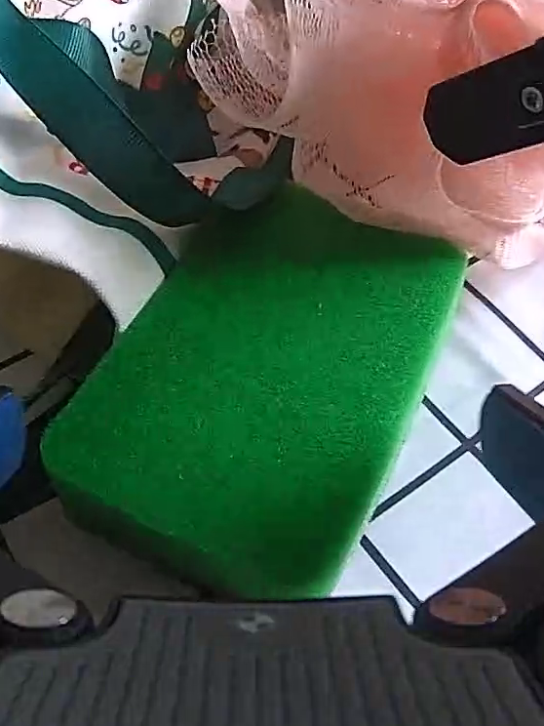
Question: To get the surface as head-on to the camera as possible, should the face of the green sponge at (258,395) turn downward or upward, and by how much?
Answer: Turn it 31° downward.

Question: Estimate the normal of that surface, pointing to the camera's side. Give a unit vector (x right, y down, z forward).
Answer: [0.03, -0.55, -0.83]

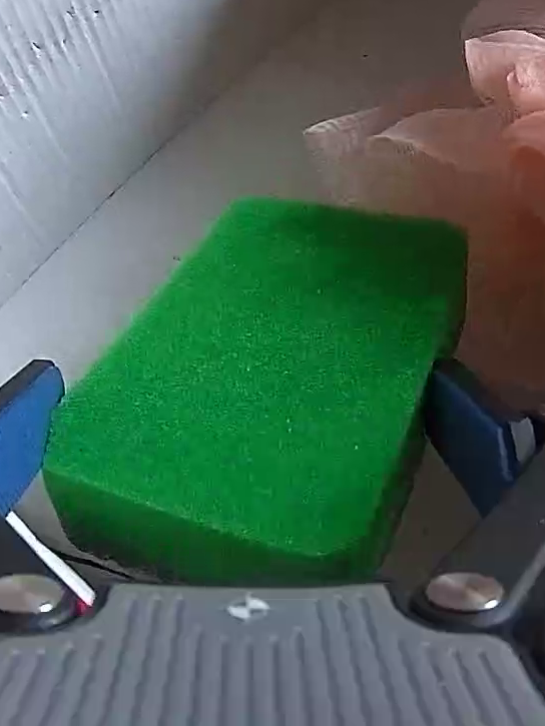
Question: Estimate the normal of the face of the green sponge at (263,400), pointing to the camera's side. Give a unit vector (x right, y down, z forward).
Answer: [-0.07, -0.62, -0.78]

